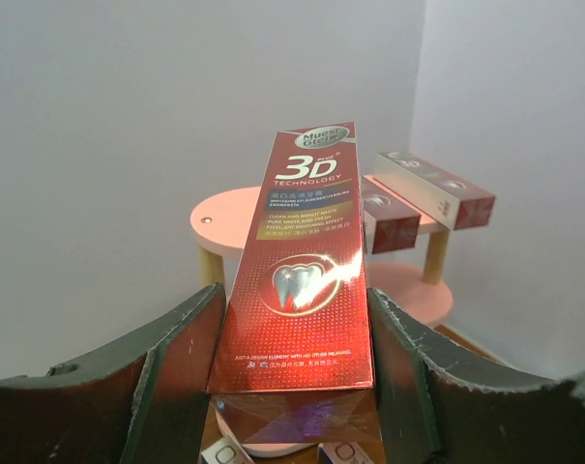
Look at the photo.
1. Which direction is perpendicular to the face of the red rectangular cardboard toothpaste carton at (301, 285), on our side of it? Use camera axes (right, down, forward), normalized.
[-0.20, -0.74, -0.64]
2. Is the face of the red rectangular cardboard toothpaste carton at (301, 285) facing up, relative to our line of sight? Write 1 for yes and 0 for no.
1
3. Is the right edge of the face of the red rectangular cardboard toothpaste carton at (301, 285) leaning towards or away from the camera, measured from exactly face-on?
Towards the camera.
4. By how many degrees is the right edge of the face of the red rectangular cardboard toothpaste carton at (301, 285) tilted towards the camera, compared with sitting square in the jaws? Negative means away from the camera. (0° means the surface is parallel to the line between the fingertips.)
10
